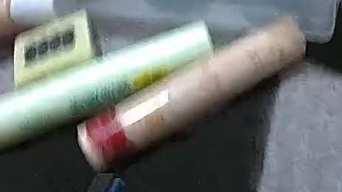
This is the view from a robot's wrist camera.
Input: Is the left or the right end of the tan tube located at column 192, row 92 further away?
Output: right
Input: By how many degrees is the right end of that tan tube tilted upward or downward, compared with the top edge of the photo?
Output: 29 degrees up
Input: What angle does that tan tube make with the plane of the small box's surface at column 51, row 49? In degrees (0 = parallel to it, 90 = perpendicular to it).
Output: 3 degrees
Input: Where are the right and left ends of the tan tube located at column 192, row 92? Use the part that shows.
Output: column 302, row 32 and column 83, row 152
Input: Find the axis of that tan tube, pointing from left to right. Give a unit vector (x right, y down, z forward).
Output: (0.87, -0.47, 0.13)
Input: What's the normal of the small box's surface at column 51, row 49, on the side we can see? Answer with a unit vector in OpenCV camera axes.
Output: (-0.26, -0.58, -0.77)
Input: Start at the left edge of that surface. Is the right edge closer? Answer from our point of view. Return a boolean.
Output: true
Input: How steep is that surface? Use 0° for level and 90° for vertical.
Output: 2 degrees
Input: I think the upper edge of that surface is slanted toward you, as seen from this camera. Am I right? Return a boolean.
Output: false
